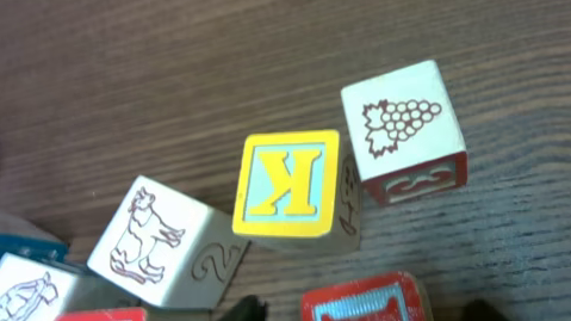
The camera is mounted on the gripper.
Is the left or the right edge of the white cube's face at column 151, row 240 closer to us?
the right edge

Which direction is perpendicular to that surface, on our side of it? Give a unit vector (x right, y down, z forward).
[-0.36, -0.37, -0.86]

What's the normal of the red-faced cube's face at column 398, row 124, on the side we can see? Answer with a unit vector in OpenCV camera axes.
[-0.39, -0.35, -0.85]

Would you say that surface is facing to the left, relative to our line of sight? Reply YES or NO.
YES

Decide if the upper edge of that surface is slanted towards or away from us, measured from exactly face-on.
away from us

